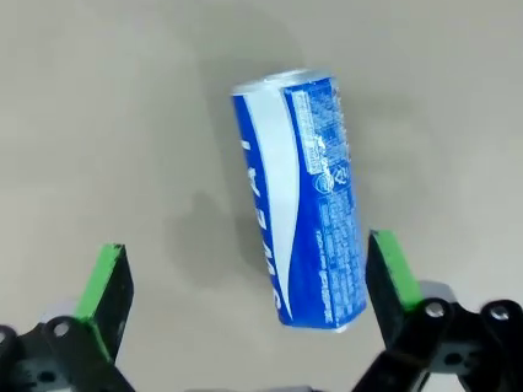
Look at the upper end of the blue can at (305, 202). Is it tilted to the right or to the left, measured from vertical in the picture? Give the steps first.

Ends: upper (284, 72); lower (323, 333)
Result: Left.

